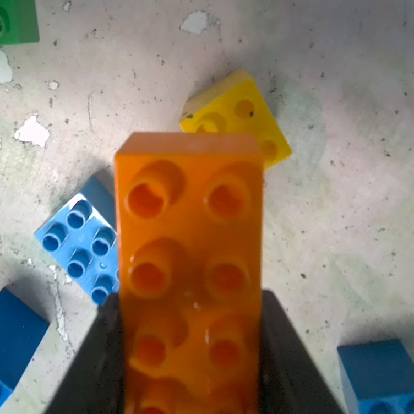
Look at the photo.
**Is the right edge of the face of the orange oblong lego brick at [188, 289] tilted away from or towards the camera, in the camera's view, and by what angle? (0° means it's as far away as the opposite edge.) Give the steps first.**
Normal (right, down, forward): (0.06, 0.34, -0.94)
Result: Away from the camera by 1°.

